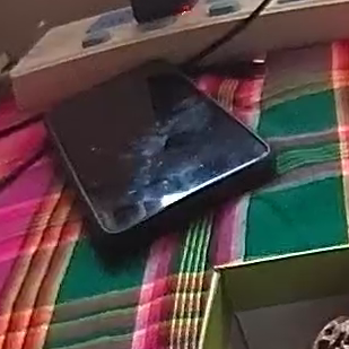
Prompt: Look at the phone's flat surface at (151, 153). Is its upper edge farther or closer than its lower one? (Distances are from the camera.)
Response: farther

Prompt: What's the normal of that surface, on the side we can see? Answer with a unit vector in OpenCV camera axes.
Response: [-0.29, -0.83, -0.48]

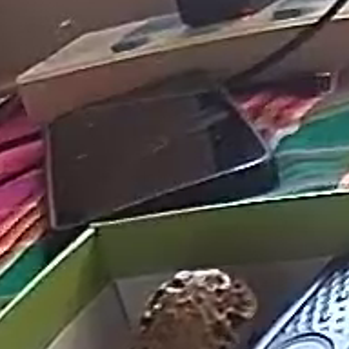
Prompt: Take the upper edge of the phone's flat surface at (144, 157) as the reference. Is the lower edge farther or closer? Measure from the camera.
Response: closer

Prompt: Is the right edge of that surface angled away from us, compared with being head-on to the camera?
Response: no

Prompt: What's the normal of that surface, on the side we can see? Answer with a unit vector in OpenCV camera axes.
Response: [-0.29, -0.90, -0.32]

